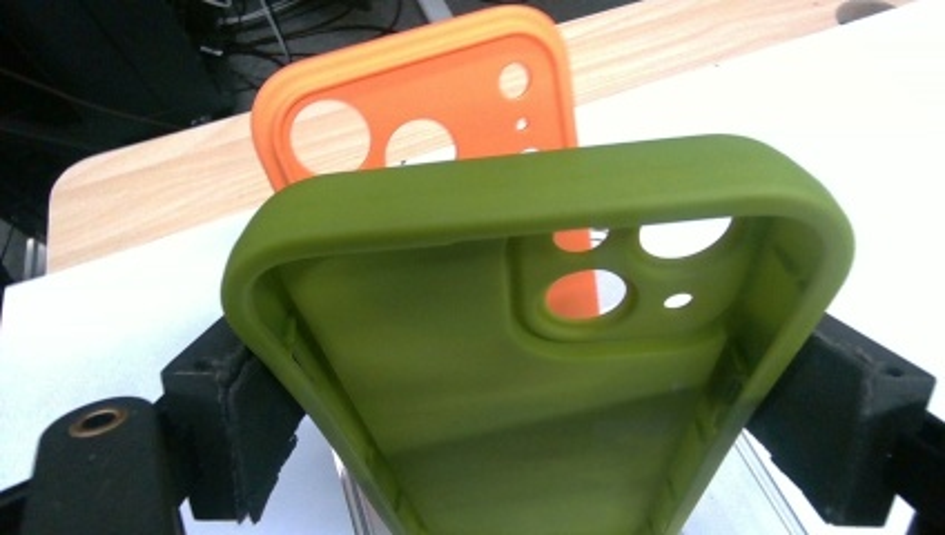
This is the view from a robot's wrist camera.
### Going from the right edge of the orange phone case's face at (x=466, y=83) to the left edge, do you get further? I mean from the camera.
no

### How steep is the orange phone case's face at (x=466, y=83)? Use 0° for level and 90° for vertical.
62°

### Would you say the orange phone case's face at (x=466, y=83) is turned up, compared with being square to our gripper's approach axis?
no

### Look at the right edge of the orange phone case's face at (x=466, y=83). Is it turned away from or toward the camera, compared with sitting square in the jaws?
away from the camera

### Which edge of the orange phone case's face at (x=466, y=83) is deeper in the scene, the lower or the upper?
the lower edge

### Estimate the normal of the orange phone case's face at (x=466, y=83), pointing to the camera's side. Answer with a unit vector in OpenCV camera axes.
x=0.17, y=0.53, z=-0.83

